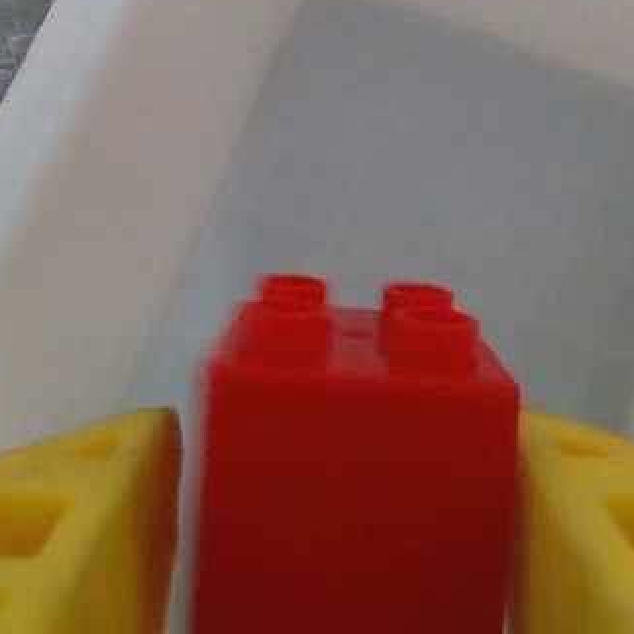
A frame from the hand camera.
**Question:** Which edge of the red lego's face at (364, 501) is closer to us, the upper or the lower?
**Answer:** Upper.

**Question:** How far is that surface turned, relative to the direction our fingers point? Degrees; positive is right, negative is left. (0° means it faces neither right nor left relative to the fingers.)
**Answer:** 3

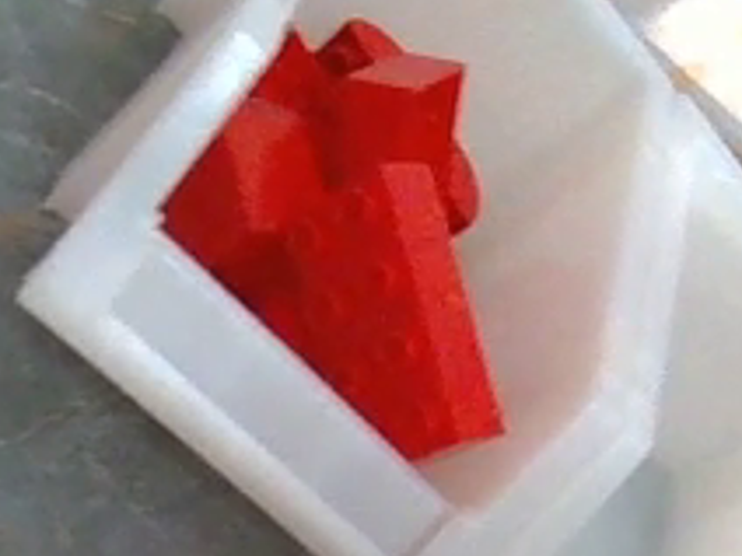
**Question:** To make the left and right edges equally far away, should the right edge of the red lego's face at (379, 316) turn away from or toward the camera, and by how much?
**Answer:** Turn it away from the camera by 30 deg.

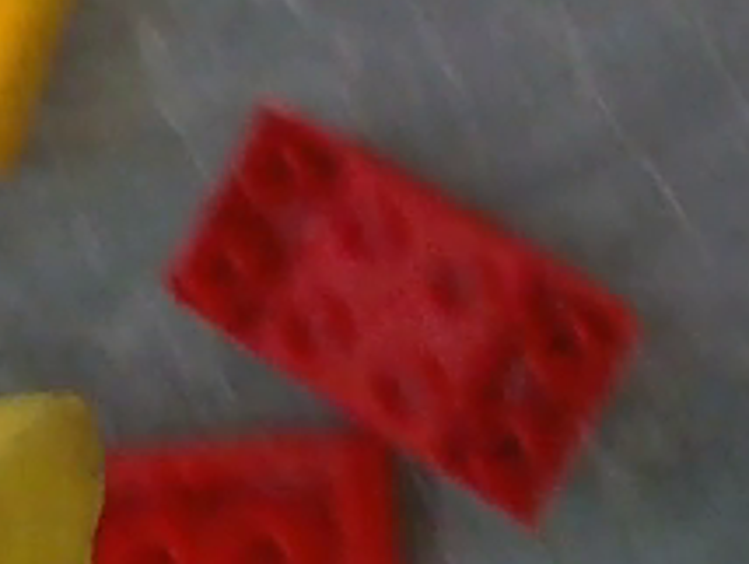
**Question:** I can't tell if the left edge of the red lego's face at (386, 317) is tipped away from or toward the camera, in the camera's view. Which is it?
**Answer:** Away.

